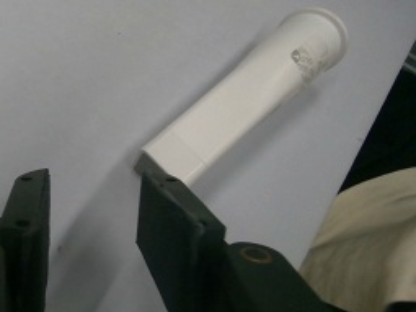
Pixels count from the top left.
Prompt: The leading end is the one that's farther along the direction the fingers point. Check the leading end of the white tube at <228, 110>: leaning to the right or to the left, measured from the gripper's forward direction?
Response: right

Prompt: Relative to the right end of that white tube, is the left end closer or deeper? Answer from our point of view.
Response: closer

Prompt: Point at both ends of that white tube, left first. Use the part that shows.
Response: <145, 181> and <337, 17>

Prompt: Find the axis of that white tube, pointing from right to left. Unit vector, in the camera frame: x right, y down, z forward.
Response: [-0.67, 0.61, -0.43]

